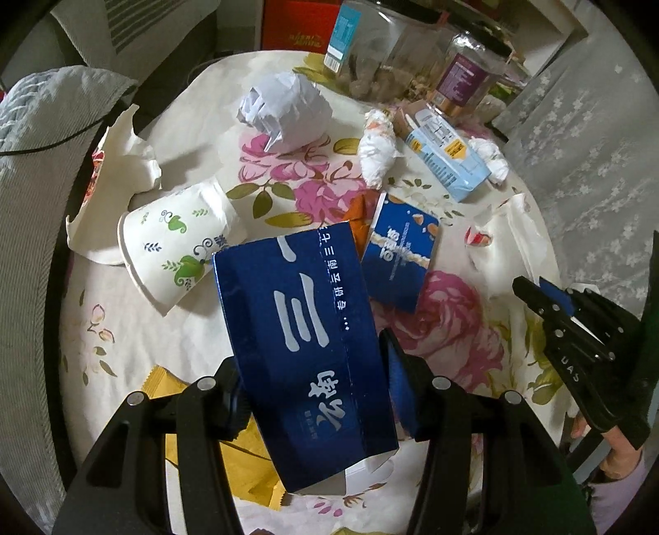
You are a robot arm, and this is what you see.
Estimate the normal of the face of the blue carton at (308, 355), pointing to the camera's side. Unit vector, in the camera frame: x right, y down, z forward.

x=0.25, y=-0.16, z=-0.95

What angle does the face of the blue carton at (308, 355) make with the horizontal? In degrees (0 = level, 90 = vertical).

9 deg

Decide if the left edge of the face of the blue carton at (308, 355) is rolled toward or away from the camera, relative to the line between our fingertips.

Toward

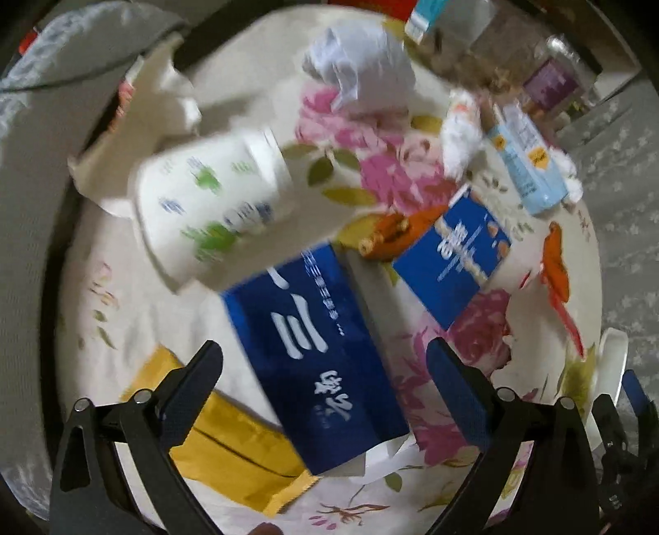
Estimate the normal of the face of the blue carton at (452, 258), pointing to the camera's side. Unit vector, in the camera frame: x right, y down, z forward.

x=0.12, y=-0.13, z=-0.98

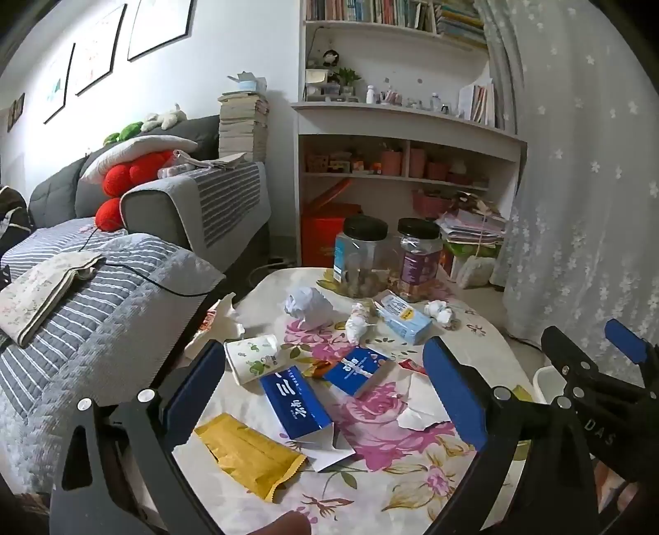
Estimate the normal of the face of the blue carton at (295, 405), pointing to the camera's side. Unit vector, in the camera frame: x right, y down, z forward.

x=0.09, y=-0.91, z=-0.41

